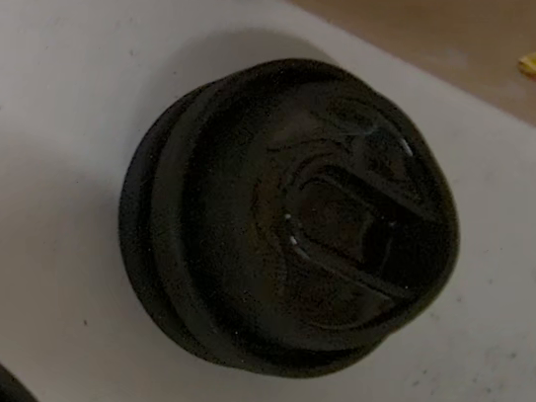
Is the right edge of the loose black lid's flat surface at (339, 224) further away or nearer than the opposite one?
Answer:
further away
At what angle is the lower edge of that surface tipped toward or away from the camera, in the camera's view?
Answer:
toward the camera by 8°
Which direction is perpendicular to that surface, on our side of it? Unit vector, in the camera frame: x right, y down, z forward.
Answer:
x=0.70, y=-0.12, z=-0.70
